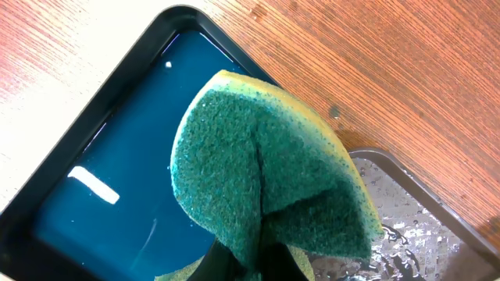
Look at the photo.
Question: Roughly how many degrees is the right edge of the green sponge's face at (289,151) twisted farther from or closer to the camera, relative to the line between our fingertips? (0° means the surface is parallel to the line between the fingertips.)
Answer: Farther by 4°

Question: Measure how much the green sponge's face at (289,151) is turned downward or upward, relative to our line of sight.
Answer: Down by 2°

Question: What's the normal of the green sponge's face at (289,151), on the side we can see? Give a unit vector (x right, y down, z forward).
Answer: [0.07, -0.01, -1.00]

